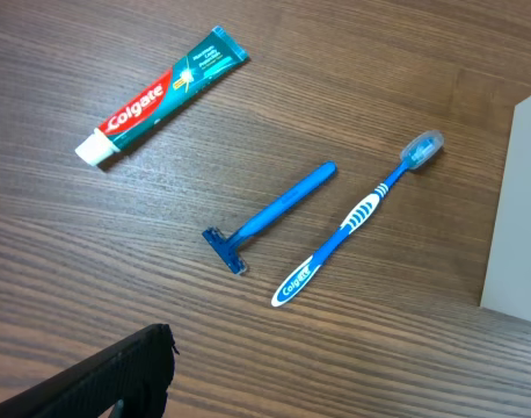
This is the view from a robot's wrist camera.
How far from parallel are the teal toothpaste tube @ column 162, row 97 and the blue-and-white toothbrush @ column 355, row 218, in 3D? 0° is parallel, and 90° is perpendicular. 5 deg
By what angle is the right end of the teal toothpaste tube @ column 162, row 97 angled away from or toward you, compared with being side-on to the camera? 7 deg away
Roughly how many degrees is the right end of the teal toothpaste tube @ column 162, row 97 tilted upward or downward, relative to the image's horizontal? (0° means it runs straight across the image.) 39 deg up
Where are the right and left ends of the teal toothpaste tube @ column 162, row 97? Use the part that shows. column 235, row 38 and column 84, row 160
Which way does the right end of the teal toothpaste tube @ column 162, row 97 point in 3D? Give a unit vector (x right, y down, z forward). x=0.69, y=-0.71, z=0.11
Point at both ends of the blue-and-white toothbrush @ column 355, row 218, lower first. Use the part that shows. column 273, row 306 and column 437, row 130
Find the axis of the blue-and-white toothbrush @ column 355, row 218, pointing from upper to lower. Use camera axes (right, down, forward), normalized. x=-0.70, y=0.72, z=-0.03
